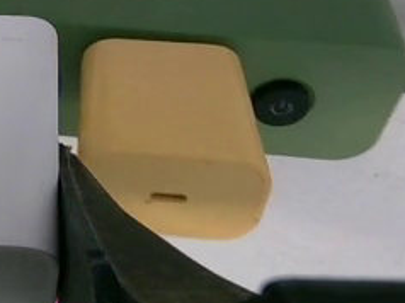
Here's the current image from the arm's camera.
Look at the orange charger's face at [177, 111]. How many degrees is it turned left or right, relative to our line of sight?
11° right
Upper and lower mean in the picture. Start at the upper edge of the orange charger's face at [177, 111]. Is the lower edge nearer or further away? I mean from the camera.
Nearer
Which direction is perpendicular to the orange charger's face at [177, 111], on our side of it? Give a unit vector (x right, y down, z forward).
[0.17, -0.64, -0.75]
